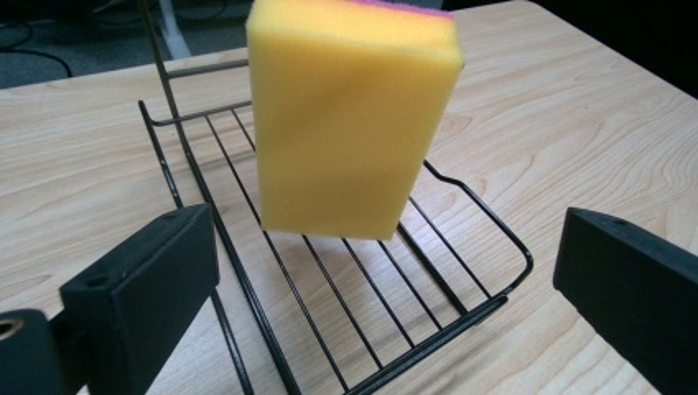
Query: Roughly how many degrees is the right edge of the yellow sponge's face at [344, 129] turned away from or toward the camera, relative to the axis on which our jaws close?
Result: Away from the camera by 1°.
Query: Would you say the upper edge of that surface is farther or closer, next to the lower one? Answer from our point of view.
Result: Closer.
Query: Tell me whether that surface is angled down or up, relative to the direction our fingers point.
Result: Down.
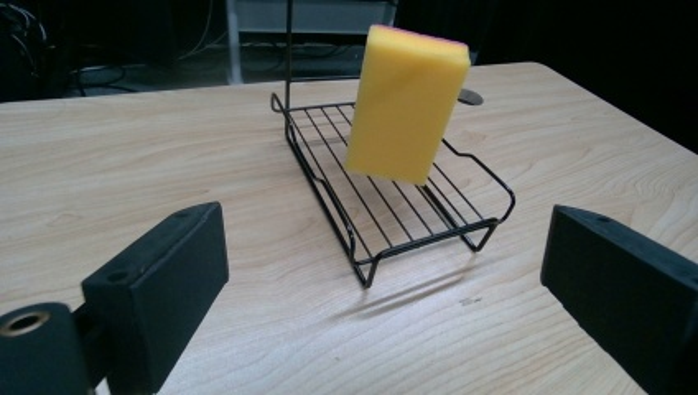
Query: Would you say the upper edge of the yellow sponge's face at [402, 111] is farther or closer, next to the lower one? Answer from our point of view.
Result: Closer.
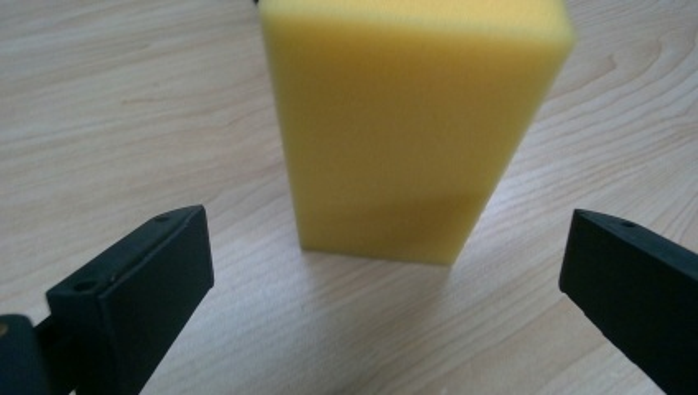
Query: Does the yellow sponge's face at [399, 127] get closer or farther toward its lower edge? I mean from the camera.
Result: Farther.
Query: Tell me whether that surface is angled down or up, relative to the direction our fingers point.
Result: Down.
